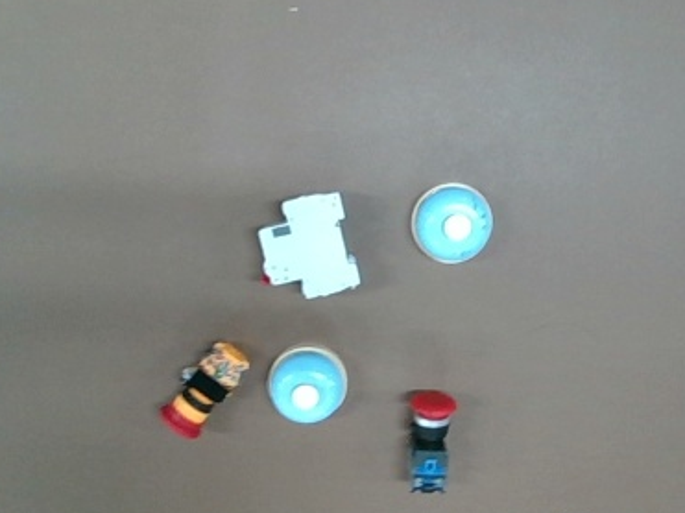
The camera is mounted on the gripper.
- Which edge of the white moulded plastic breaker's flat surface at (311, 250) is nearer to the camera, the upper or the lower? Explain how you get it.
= Normal (right, down, forward): x=0.00, y=0.15, z=-0.99
Result: the upper edge
